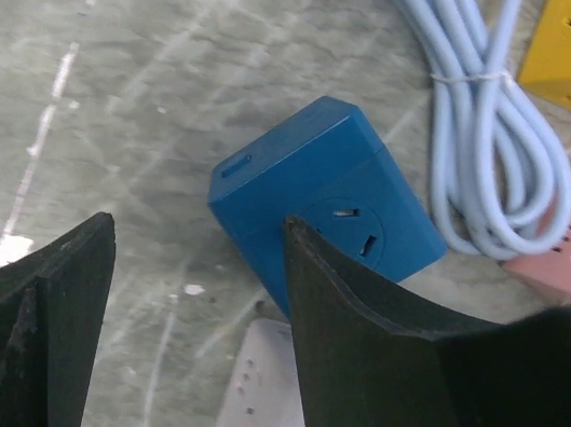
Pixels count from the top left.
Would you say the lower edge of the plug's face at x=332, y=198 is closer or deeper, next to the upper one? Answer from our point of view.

Deeper.

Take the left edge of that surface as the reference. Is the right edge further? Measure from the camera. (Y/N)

Y

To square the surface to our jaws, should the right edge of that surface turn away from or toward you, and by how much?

0 degrees.

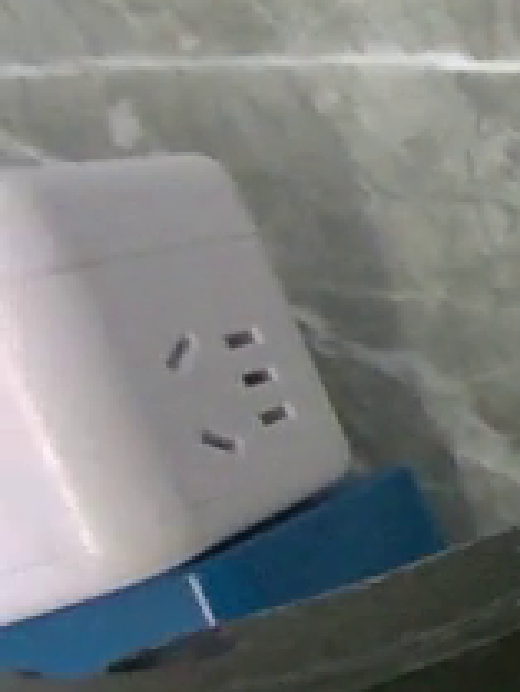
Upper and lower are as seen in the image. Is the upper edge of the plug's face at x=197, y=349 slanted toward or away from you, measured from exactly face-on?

Away.

